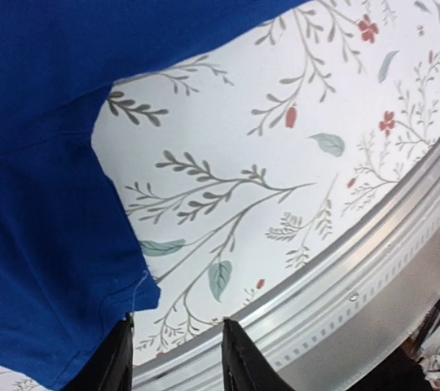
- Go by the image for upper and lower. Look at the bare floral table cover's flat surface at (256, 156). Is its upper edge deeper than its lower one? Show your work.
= Normal (right, down, forward): x=0.38, y=0.42, z=-0.82
Result: no
